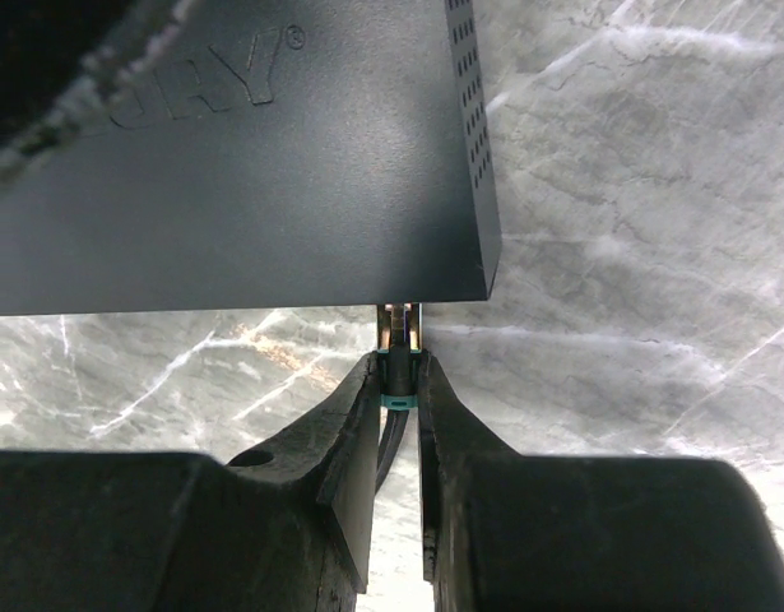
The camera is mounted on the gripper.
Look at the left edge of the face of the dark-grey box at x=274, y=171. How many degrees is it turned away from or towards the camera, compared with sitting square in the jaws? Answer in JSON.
{"direction": "away", "degrees": 10}
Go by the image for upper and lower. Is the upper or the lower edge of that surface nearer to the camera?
Upper.
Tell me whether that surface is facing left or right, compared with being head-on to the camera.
Left.
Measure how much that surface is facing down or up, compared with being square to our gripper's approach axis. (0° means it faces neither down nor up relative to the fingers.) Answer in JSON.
{"direction": "up", "degrees": 17}
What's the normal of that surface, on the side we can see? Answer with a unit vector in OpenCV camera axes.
x=-0.23, y=0.54, z=-0.81
